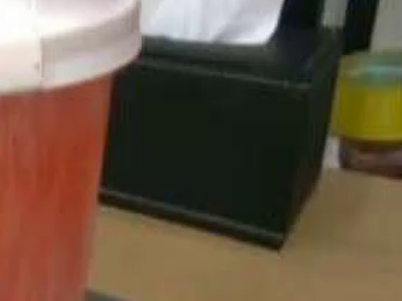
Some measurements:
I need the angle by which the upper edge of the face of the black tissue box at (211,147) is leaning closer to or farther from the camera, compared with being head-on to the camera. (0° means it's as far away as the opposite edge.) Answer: 14 deg closer
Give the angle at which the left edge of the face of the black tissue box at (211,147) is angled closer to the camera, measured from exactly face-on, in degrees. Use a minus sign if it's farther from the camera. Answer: -15
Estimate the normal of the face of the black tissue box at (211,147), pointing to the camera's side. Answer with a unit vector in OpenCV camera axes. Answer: x=-0.26, y=0.23, z=-0.94
